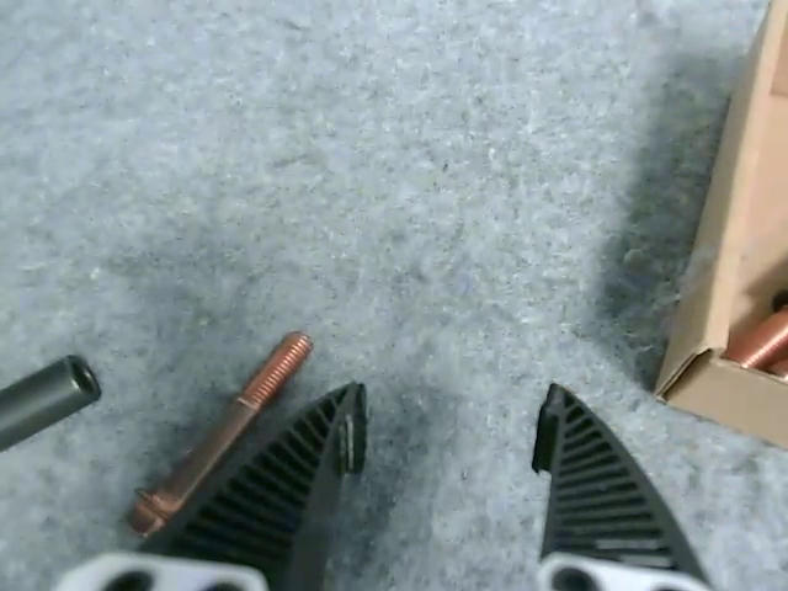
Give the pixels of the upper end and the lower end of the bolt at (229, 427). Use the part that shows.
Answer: (307, 335) and (139, 533)
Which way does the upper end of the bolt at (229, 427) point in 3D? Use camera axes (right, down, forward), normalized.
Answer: x=0.57, y=-0.72, z=0.40
